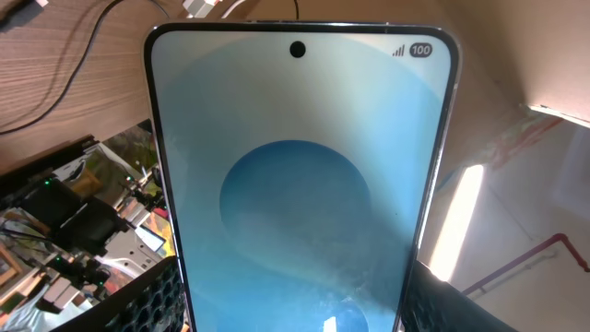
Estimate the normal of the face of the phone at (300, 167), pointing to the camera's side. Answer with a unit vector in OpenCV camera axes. [-0.04, 0.37, -0.93]
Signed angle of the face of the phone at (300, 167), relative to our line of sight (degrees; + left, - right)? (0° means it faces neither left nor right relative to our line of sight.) 2
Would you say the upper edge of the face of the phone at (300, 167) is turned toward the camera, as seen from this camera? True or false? true
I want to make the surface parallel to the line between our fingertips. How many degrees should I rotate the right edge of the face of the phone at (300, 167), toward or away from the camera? turn it 2 degrees away from the camera
